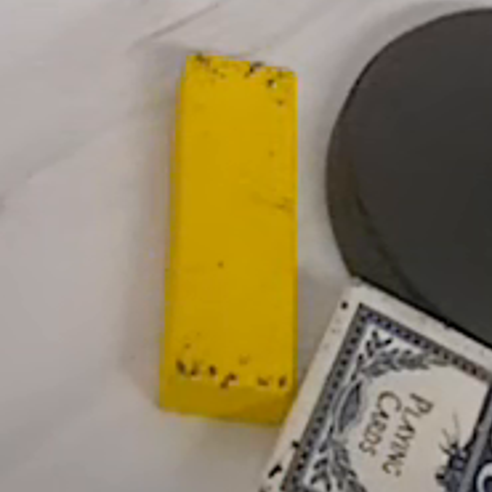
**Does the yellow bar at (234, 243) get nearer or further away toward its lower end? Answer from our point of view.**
nearer

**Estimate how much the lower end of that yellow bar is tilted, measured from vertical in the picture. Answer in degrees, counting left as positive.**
1

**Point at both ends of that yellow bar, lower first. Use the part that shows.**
(232, 426) and (236, 57)

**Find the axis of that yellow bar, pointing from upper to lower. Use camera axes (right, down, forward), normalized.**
x=-0.01, y=0.83, z=-0.56

